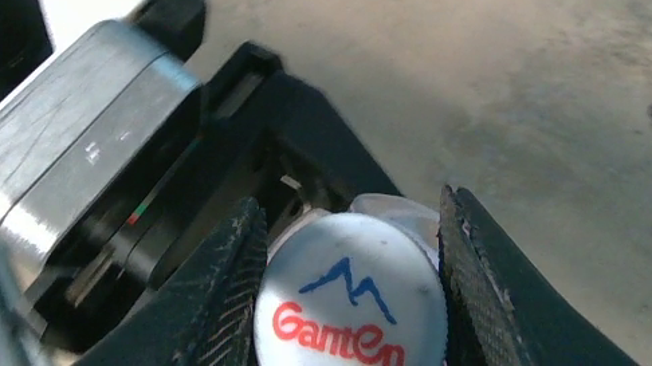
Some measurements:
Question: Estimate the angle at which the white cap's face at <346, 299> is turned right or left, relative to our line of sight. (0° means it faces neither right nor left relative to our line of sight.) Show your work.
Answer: Normal (right, down, forward): [-0.08, -0.38, -0.92]
Result: 3° left

